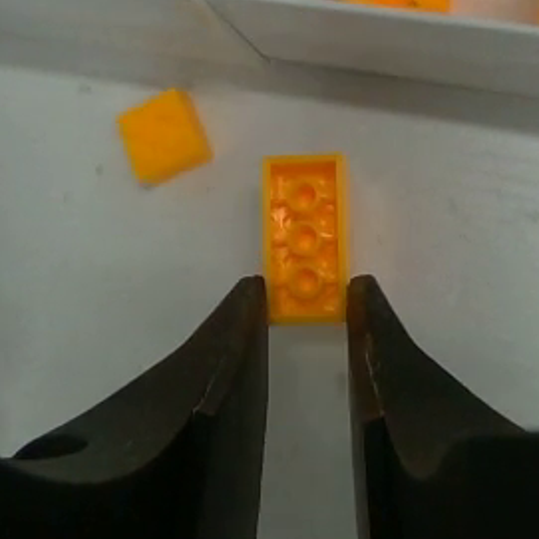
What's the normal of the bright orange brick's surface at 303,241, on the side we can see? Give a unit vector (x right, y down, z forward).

x=-0.04, y=-0.19, z=-0.98

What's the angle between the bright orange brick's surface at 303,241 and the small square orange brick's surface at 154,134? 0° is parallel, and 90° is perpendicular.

22°

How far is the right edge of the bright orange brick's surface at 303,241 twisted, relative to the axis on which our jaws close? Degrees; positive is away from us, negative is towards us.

3

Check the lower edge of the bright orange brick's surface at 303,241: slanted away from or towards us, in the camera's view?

Towards us

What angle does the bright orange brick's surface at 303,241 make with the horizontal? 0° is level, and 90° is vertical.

18°

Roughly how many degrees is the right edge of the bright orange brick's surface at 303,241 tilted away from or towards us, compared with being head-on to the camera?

0°

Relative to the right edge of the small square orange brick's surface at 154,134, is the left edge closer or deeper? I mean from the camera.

Deeper

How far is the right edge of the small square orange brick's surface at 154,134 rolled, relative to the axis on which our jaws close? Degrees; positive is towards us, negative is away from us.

14

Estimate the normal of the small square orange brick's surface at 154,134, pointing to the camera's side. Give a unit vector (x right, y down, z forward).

x=-0.33, y=0.05, z=-0.94

